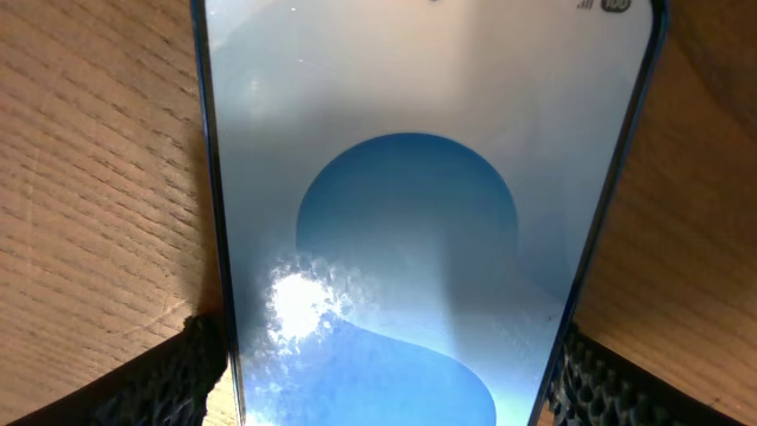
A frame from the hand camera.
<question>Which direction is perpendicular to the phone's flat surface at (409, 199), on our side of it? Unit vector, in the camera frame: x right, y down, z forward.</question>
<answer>(0.00, 0.37, -0.93)</answer>
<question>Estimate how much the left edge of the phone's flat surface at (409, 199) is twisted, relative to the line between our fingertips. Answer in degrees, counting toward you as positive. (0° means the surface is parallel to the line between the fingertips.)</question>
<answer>0</answer>
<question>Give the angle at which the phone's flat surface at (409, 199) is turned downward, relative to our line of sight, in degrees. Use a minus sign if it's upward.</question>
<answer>20</answer>
